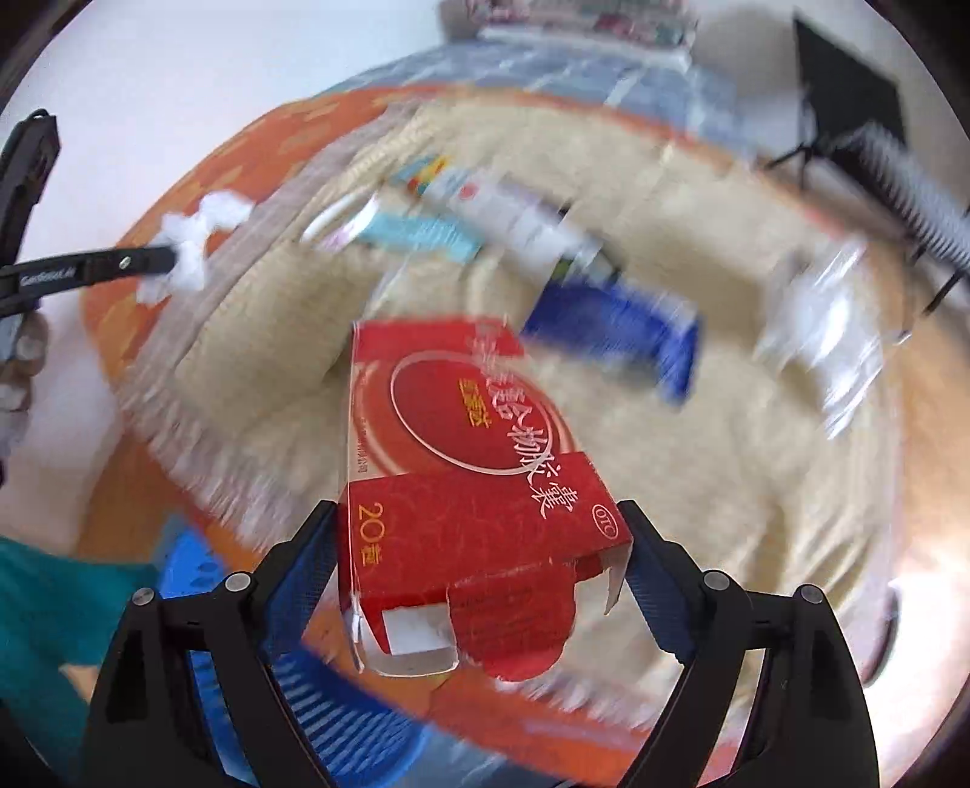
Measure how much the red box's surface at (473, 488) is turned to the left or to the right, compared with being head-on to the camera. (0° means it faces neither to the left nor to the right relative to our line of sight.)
To the right by 4 degrees
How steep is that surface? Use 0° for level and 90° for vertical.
27 degrees
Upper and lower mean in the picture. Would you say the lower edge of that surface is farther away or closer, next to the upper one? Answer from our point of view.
Closer
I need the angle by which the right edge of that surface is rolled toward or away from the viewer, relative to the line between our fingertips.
Away from the viewer by 3 degrees
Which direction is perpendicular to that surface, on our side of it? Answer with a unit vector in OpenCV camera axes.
x=0.07, y=-0.77, z=-0.63
